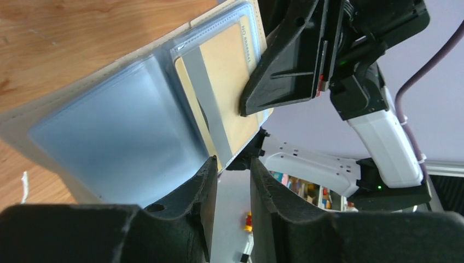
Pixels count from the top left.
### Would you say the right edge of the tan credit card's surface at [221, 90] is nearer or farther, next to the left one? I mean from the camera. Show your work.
Normal (right, down, forward): [0.78, 0.27, -0.57]
Result: farther

